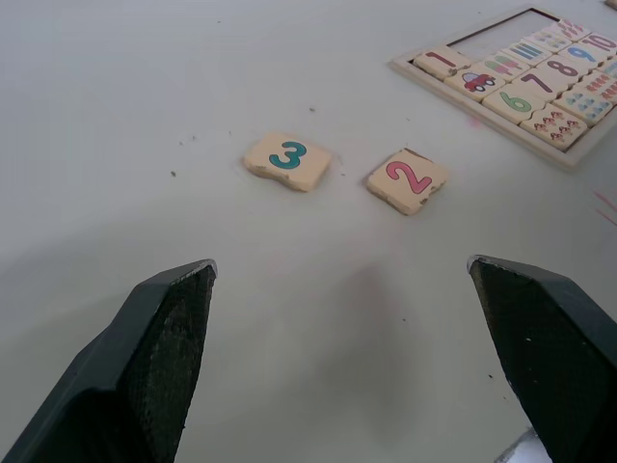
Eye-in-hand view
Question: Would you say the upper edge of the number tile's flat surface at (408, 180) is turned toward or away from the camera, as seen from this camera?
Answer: Away.

